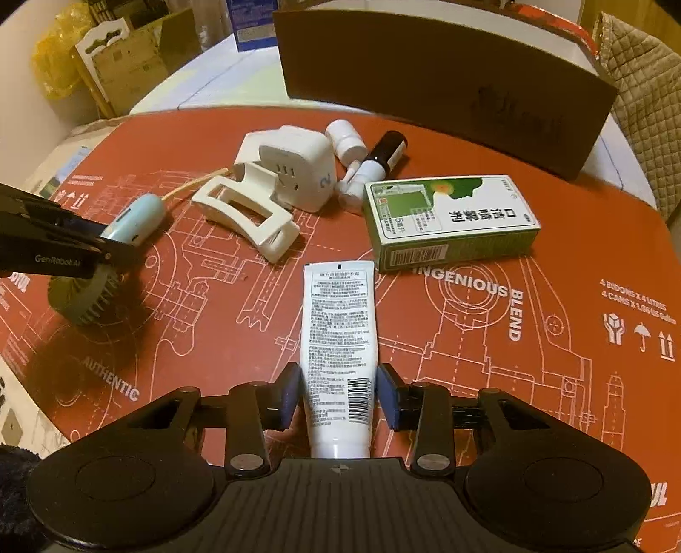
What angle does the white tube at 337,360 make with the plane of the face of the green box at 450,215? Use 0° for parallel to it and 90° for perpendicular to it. 6 degrees
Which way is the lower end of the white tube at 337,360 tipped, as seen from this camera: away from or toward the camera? Toward
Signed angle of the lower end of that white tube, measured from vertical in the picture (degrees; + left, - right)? -1
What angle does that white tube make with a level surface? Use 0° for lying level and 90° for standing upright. 7 degrees
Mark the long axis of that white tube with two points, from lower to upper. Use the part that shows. 338,458 and 335,261
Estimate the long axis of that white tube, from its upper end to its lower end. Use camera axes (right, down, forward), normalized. x=0.02, y=0.78, z=-0.62
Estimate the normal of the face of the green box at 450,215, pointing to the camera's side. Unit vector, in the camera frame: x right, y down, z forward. x=-0.07, y=-0.53, z=-0.85
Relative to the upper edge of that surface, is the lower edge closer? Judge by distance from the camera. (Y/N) Y
